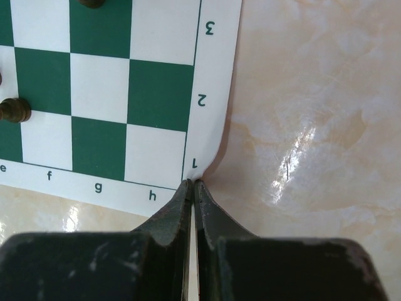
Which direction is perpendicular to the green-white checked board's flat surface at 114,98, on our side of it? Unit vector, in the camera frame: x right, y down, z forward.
(-0.17, 0.23, -0.96)
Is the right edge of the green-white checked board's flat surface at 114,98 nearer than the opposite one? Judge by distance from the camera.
yes
